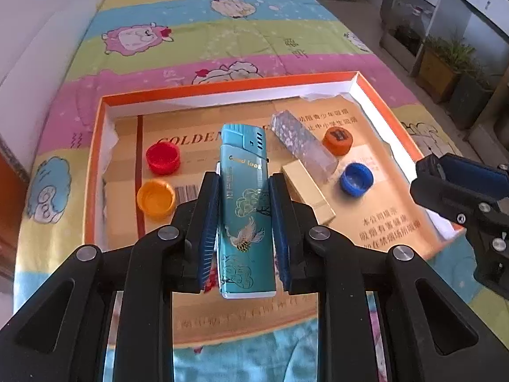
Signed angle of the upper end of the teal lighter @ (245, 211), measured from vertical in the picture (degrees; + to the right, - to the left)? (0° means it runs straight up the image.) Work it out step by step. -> Ends: upper (244, 123); lower (246, 298)
Result: 0
